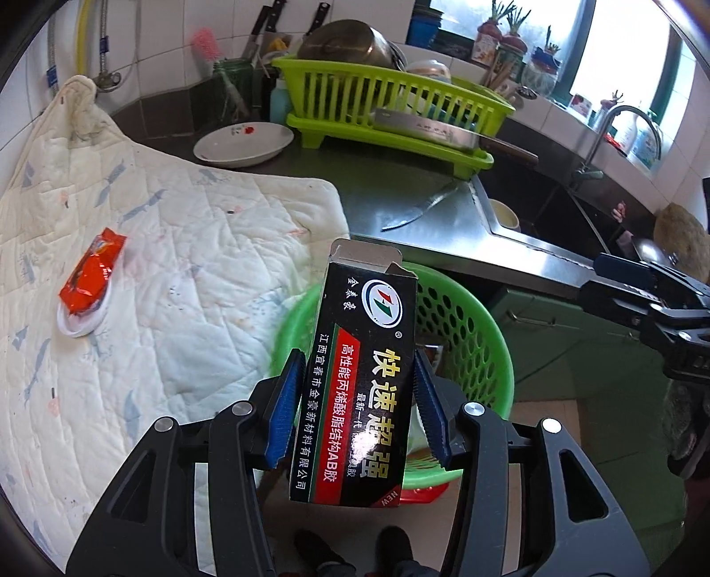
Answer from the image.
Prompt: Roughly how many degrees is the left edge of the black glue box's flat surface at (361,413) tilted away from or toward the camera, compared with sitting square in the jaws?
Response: Toward the camera by 14 degrees.

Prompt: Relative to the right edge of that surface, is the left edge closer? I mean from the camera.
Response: Yes.

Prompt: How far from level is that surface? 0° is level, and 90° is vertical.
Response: 12 degrees.

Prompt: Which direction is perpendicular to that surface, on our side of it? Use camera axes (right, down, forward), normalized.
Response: x=0.25, y=-0.41, z=-0.88

